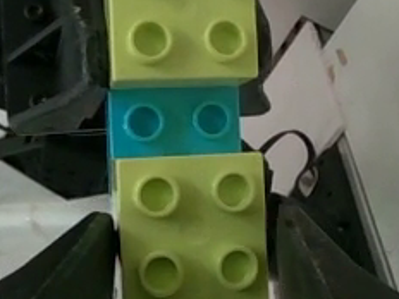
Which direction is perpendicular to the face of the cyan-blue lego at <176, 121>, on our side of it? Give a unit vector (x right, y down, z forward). [0.13, -0.05, -0.99]
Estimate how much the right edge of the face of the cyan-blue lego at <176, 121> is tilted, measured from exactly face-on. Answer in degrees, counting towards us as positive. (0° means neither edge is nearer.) -6
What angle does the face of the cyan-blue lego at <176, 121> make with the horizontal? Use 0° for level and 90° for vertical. 79°
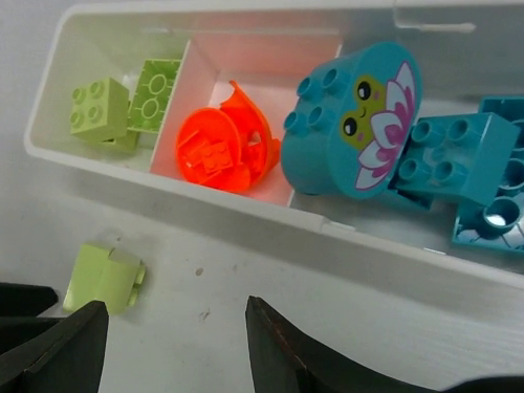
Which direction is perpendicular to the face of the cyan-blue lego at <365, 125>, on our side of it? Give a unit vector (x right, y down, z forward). [0.51, 0.04, -0.86]
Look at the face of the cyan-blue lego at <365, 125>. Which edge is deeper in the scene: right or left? Right
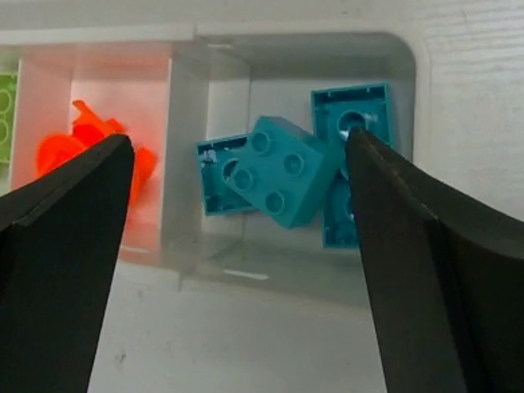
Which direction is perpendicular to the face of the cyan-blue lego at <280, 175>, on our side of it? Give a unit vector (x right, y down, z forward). [-0.57, 0.06, -0.82]
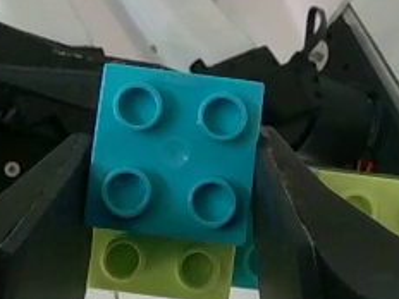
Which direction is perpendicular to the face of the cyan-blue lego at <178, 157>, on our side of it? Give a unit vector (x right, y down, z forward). [0.07, -0.06, -1.00]
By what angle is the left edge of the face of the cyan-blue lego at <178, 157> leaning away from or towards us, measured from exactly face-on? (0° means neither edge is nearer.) Towards by 2°
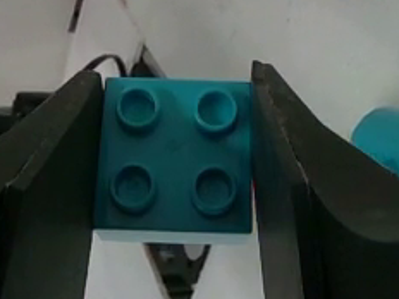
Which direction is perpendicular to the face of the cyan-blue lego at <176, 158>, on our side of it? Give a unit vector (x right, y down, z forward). [0.05, -0.11, -0.99]
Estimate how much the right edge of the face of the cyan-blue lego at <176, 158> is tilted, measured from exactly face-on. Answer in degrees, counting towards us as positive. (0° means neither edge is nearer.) -1
